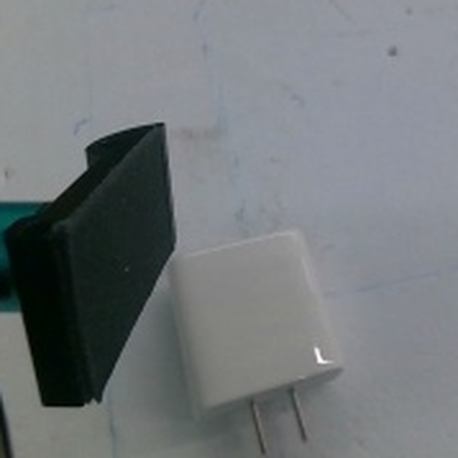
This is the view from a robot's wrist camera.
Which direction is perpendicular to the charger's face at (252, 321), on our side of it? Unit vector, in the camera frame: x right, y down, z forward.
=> x=-0.04, y=-0.45, z=-0.89
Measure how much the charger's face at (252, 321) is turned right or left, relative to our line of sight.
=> 0 deg
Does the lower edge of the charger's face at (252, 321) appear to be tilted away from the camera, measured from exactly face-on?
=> No
